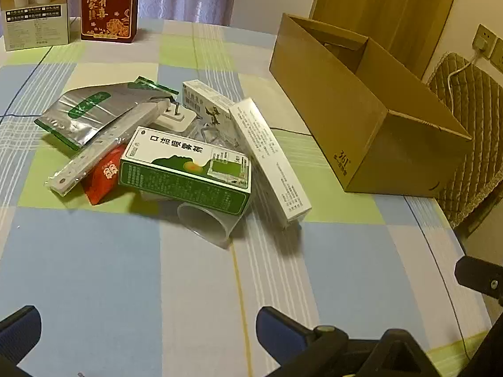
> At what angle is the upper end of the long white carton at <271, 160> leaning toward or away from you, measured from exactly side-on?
17° away from me
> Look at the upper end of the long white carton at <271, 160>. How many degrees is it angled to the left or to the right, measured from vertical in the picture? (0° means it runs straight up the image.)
29° to the left
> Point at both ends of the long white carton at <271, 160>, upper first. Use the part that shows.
<237, 102> and <302, 219>
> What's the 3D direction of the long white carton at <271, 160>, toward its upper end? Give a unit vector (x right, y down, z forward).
x=-0.44, y=-0.87, z=0.23
